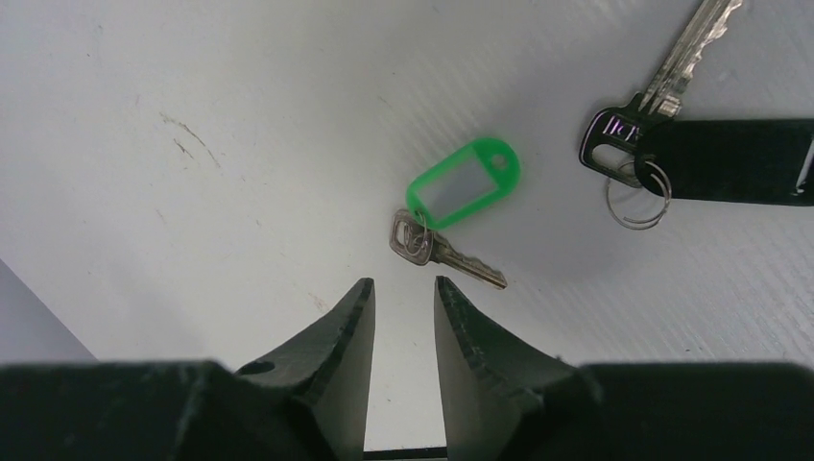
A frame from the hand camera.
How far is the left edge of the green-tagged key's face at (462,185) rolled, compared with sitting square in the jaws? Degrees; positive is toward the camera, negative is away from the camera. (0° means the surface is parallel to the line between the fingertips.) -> -29
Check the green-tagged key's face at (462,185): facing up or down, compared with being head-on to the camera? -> Down
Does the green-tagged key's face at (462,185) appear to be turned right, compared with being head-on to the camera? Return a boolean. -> False
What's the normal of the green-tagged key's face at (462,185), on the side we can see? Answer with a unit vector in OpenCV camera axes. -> x=-0.48, y=0.47, z=-0.74
